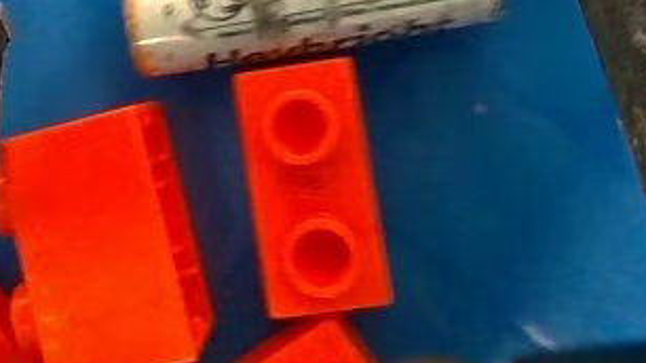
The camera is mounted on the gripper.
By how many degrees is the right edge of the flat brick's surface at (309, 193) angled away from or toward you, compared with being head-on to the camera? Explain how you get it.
Normal (right, down, forward): [0.10, 0.13, -0.99]
Result: 5° away
